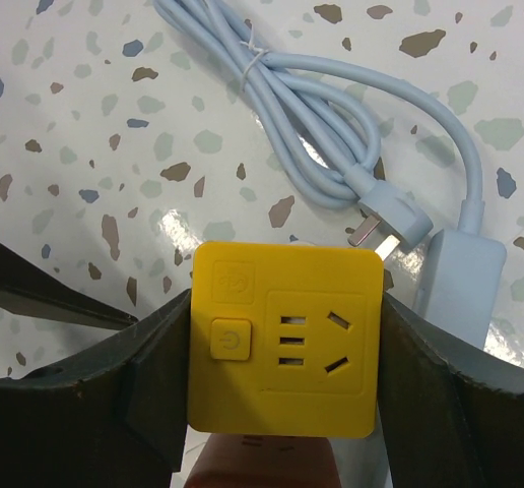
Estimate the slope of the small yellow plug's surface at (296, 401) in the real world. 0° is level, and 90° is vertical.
13°.
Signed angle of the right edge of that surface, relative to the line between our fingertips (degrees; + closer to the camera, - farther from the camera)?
0
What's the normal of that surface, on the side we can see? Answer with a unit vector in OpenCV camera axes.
[-0.07, -0.11, -0.99]
